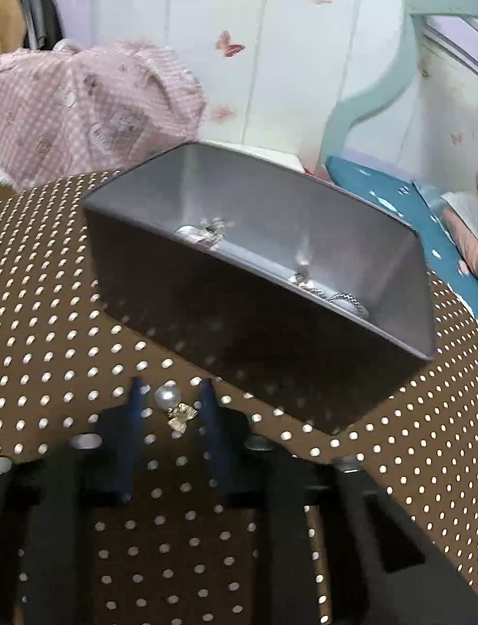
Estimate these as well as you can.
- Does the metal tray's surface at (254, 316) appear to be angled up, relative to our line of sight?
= no
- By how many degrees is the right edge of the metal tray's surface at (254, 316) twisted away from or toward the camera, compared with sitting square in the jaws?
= 33 degrees toward
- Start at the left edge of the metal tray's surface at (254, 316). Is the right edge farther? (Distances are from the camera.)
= no
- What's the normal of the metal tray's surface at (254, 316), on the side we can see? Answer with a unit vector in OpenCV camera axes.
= [-0.40, 0.64, -0.65]
